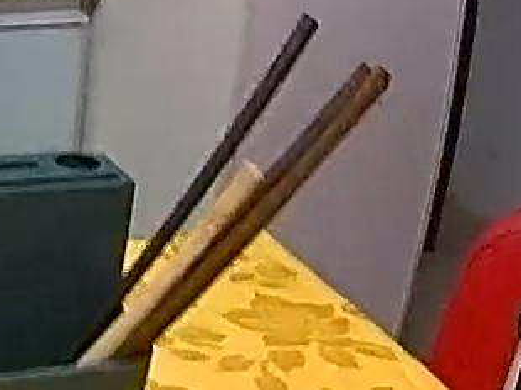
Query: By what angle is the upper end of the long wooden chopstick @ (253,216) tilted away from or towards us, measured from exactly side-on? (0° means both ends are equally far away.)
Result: Towards by 7 degrees.
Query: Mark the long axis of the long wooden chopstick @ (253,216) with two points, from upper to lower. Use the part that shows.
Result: (379,65) and (115,359)
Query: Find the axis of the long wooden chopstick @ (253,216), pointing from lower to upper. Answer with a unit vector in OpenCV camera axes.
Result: (0.69, -0.72, -0.10)
